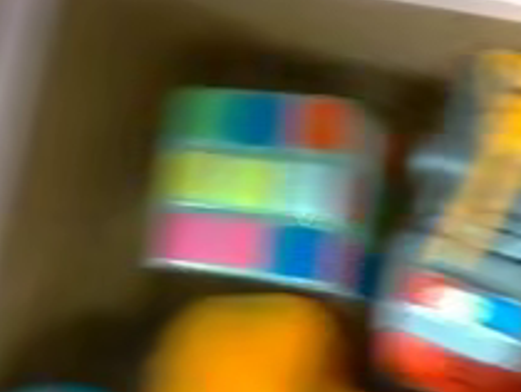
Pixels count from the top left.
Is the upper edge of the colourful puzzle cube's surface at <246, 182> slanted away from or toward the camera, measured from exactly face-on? Away
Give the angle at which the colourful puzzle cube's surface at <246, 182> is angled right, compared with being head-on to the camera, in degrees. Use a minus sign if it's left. -26
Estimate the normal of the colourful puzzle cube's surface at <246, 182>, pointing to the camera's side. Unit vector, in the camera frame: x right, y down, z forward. [-0.42, -0.16, -0.89]
